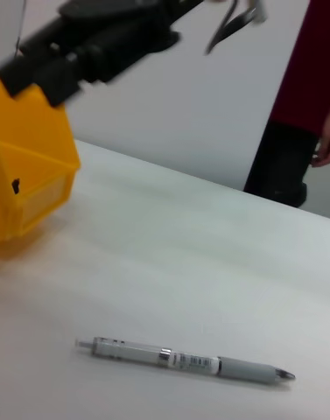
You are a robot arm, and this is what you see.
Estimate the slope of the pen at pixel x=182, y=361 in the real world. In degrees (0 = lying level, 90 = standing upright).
0 degrees.
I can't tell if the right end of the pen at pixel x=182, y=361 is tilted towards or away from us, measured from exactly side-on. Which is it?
Away.
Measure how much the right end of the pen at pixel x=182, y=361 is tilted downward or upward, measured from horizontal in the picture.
Down by 10 degrees.
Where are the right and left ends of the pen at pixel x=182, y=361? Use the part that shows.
x=295, y=381 and x=76, y=342
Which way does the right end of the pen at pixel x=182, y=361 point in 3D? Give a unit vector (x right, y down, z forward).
x=0.96, y=0.20, z=0.20
